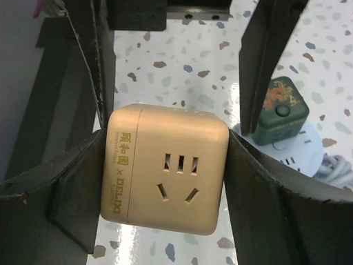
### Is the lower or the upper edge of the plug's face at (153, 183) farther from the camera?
lower

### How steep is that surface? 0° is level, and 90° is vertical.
26 degrees

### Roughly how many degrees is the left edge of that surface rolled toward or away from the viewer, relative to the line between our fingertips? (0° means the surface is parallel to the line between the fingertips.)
4 degrees away

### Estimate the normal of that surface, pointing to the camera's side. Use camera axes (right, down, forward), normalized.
[-0.04, 0.14, -0.99]

